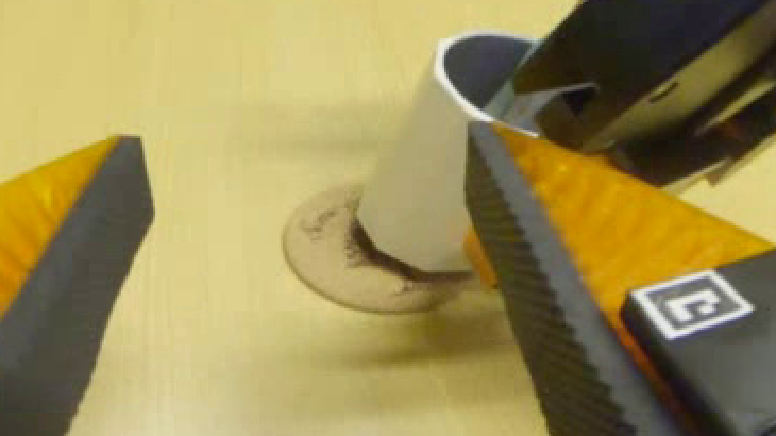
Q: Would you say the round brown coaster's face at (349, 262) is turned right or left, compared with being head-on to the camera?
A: right
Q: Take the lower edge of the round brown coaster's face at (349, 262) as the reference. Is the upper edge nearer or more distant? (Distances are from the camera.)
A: more distant
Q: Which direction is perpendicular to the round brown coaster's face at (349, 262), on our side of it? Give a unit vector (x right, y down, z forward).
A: x=0.23, y=-0.60, z=-0.76
